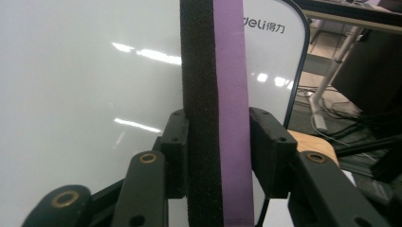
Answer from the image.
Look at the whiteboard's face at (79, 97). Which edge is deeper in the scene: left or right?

Left

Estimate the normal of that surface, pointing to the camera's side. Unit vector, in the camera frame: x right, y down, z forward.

[-0.09, -0.06, -0.99]

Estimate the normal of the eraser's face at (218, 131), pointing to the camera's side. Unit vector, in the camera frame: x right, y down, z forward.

[-0.06, 0.01, -1.00]

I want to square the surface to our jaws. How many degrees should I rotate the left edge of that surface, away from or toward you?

Turn it toward me by 4 degrees

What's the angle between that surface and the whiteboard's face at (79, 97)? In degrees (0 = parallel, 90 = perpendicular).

4 degrees

